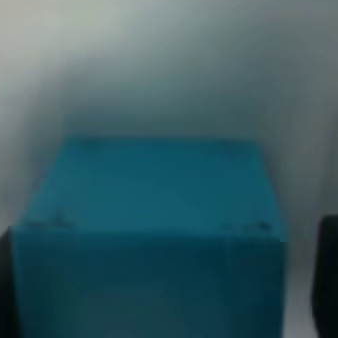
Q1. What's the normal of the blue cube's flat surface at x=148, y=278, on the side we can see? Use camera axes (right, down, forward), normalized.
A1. x=-0.03, y=0.31, z=-0.95

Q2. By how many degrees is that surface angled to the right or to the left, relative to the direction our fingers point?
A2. 4° left

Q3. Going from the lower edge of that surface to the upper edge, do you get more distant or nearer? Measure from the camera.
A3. nearer

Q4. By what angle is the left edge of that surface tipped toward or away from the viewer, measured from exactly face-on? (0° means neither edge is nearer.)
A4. 4° away

